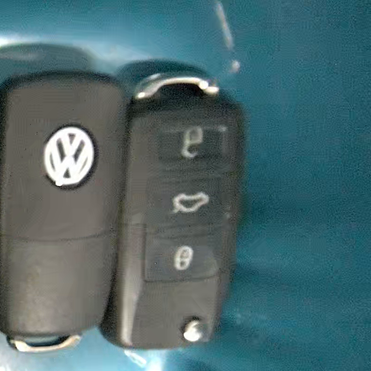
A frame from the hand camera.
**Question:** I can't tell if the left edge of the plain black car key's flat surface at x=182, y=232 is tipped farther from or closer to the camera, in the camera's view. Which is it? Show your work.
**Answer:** Normal (right, down, forward): [0.64, 0.03, -0.77]
Result: Closer

